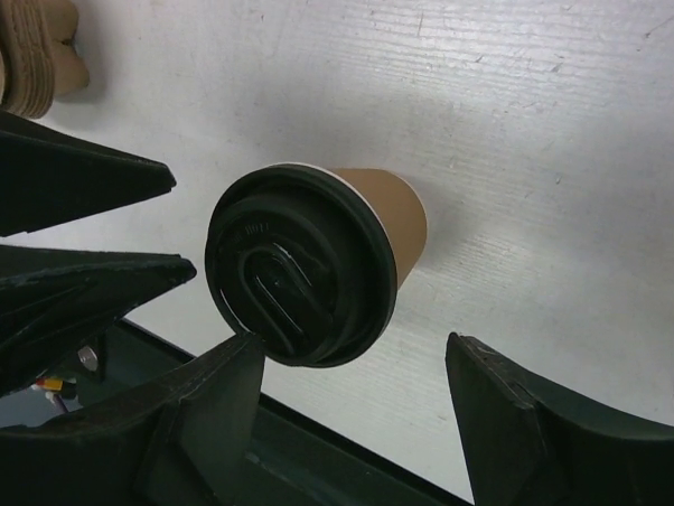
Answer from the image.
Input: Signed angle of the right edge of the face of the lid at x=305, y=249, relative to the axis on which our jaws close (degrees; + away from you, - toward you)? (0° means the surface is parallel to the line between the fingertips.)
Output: -27
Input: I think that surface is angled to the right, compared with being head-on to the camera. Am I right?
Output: Nope
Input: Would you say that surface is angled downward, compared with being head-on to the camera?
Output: Yep
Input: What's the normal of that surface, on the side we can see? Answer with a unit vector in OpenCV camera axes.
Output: [-0.48, 0.27, -0.83]
